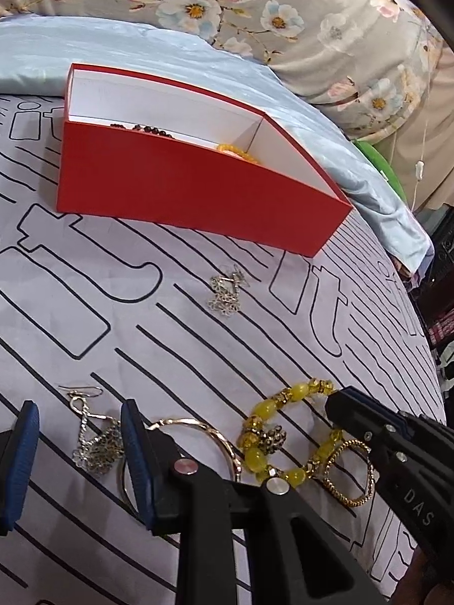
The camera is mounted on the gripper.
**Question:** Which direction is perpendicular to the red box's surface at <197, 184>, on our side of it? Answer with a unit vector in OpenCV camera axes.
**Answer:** [0.22, 0.84, -0.49]

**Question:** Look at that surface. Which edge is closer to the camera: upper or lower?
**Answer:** upper

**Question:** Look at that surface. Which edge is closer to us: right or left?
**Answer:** left

